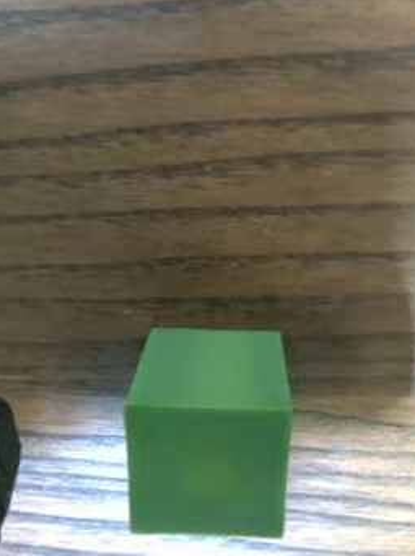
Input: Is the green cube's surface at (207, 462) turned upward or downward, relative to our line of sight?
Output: Down
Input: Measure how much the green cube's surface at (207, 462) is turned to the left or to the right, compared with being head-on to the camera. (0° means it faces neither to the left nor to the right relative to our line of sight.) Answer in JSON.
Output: {"direction": "left", "degrees": 3}
